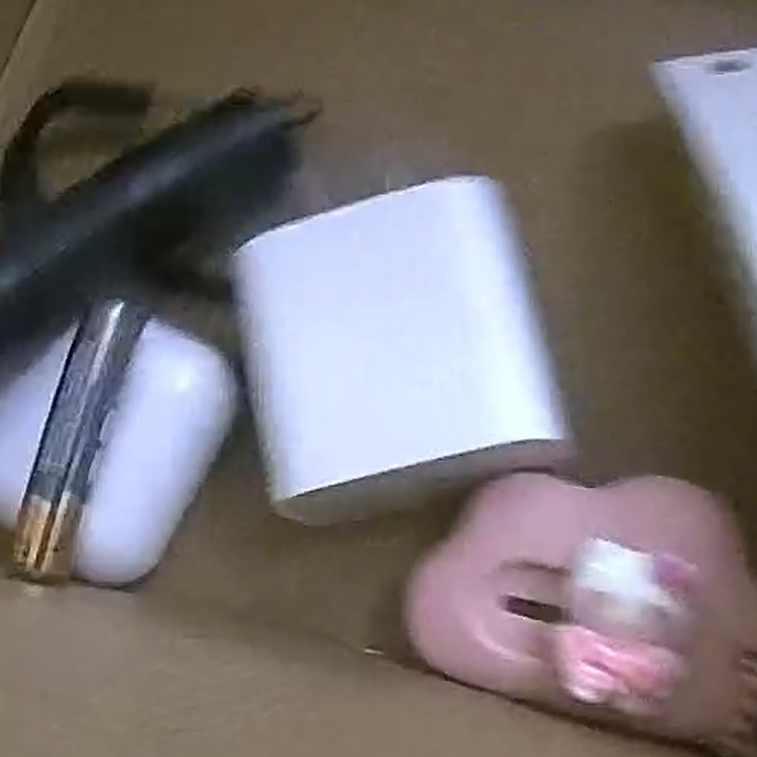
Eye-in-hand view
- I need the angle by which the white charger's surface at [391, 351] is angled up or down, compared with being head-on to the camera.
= 21 degrees up
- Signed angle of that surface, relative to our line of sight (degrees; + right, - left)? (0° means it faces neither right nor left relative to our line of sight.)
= -13
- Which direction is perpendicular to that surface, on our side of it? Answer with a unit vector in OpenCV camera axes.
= [-0.22, -0.32, -0.92]
